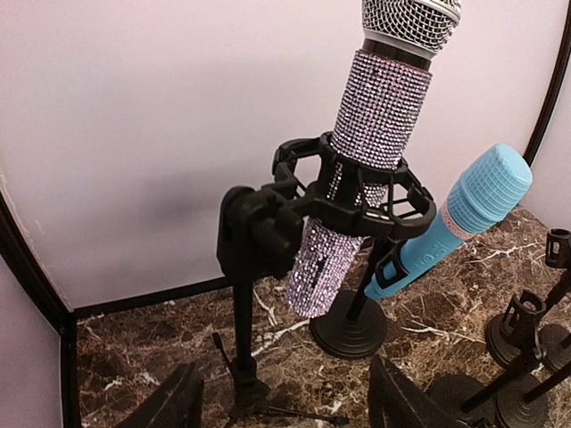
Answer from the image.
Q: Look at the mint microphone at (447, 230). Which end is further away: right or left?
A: Left.
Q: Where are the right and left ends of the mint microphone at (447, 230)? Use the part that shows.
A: (522, 157) and (367, 296)
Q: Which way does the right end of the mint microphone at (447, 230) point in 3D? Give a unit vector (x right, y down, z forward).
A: [0.20, -0.55, -0.81]
